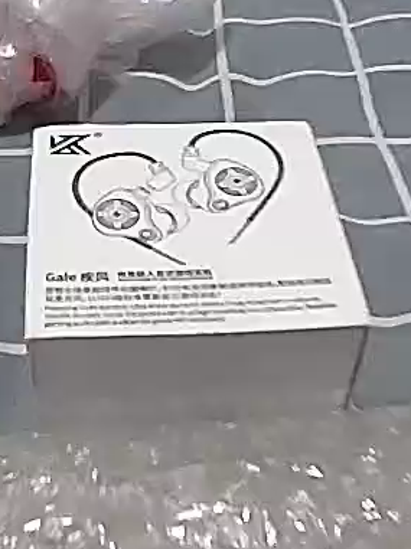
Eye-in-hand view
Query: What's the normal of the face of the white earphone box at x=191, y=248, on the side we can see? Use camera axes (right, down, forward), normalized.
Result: [0.06, -0.68, -0.73]
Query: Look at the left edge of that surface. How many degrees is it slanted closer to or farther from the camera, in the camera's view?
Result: Closer by 4°
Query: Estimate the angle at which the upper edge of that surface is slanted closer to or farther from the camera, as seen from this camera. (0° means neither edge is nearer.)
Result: Farther by 45°
